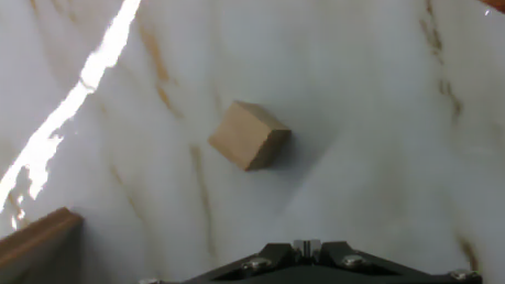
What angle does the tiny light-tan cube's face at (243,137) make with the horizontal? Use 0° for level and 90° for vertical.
5 degrees
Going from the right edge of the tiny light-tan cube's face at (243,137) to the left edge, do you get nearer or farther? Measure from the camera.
Farther
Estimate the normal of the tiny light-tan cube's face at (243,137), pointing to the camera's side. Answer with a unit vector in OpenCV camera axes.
[-0.45, -0.03, -0.89]
